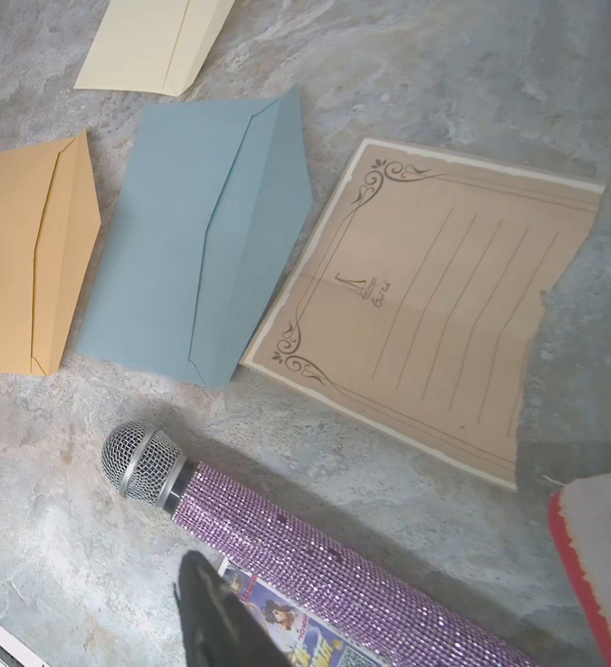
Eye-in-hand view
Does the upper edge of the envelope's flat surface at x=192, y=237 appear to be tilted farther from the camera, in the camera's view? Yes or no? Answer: yes
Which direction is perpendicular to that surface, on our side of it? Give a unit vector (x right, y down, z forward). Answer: x=0.16, y=-0.25, z=-0.96
